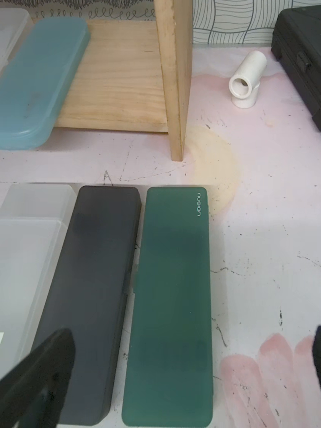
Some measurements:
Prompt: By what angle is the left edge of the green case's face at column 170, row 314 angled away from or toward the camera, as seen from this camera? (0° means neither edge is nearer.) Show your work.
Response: Normal (right, down, forward): x=-0.13, y=-0.48, z=-0.87
Result: 6 degrees away.

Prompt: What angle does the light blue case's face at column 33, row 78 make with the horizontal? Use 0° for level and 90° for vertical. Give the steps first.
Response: Normal (right, down, forward): x=-0.12, y=-0.46, z=-0.88
Up: x=-0.11, y=-0.47, z=-0.87
Result: 1 degree.

